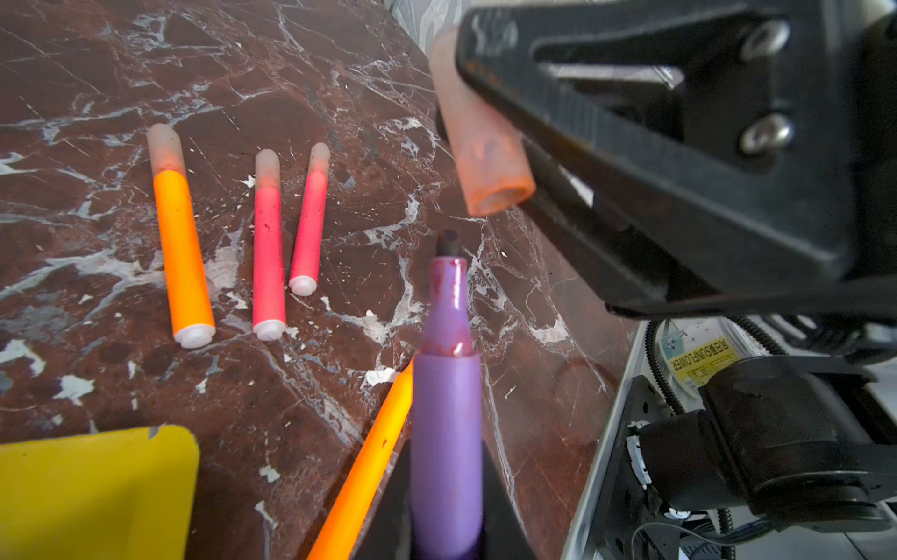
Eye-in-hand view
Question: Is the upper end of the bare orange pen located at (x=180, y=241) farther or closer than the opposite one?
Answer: Farther.

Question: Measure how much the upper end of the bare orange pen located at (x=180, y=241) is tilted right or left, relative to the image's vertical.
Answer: Left by 10 degrees.

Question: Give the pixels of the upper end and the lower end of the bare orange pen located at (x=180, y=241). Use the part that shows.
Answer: (x=160, y=123) and (x=198, y=347)

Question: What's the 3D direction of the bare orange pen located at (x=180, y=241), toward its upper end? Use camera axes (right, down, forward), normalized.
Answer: x=-0.43, y=-0.84, z=0.33

